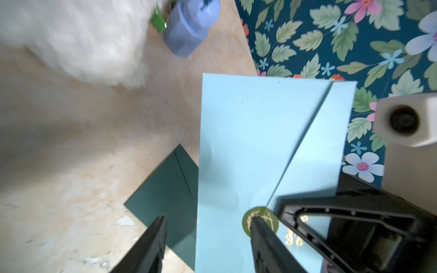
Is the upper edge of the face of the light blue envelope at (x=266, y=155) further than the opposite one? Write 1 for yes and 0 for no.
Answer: 0
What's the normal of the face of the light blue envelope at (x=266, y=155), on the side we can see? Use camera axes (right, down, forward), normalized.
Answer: x=-0.01, y=0.12, z=-0.99
